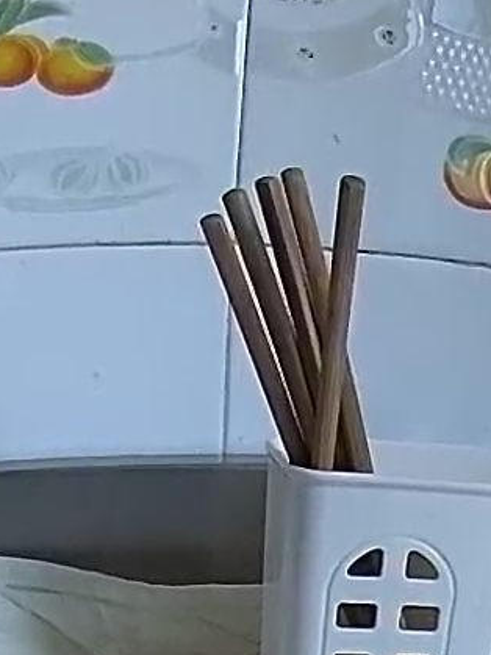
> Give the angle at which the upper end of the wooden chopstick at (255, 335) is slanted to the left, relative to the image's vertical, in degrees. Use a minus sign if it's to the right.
20
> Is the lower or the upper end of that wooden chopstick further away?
The lower end
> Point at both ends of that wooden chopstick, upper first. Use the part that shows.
(210, 213) and (299, 458)
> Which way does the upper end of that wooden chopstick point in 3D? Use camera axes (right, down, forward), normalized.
(-0.32, -0.90, -0.28)
